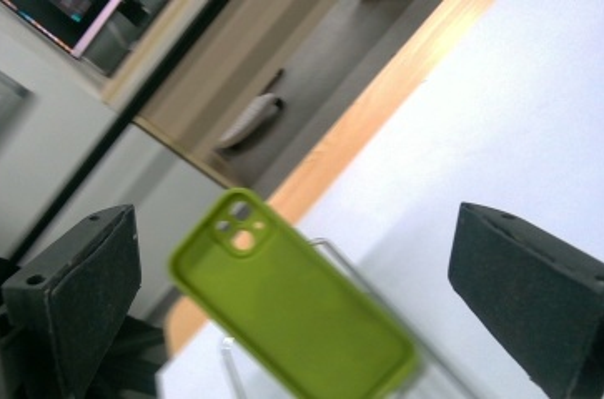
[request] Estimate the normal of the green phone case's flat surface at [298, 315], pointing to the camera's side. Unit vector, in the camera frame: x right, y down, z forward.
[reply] (-0.03, 0.03, -1.00)
